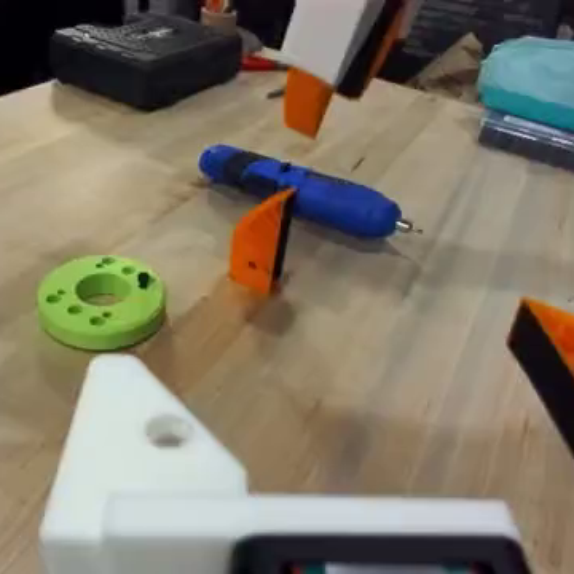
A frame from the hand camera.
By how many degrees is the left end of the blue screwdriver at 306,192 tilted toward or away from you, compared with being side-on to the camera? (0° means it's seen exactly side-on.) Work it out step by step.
Ends: left 201,153; right 413,231
Axis, right to left (right, down, forward): [-0.87, -0.38, 0.31]
Result: Away by 20°
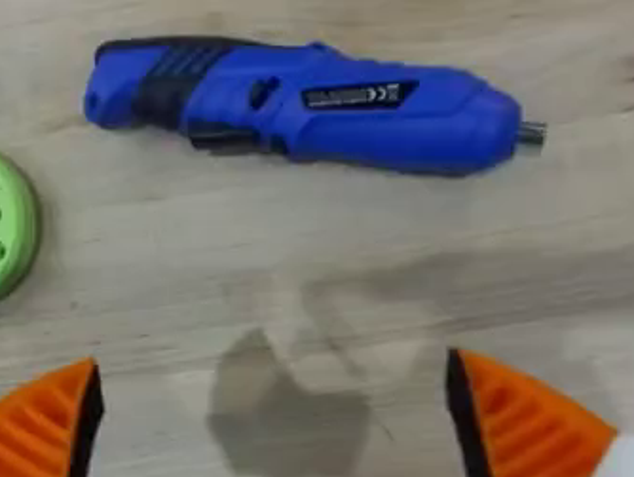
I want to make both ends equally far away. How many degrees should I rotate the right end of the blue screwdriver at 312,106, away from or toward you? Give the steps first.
Ends: right 544,138; left 85,75
Axis, left to right (right, down, forward): [0.97, 0.18, -0.16]
Result: Turn it away from me by 13°
